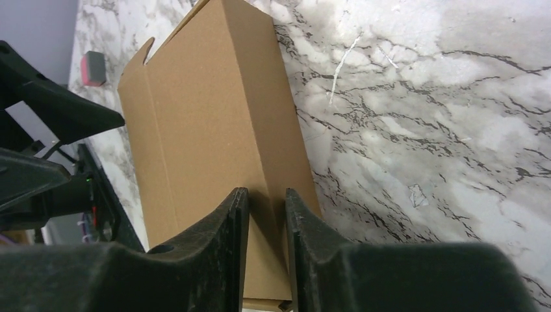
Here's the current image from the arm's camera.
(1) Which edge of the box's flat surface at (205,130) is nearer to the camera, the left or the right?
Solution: right
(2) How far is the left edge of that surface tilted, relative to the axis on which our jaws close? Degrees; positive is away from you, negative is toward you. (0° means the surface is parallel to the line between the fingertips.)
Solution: 38
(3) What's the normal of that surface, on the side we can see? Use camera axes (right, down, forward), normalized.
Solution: [-0.62, 0.05, -0.78]
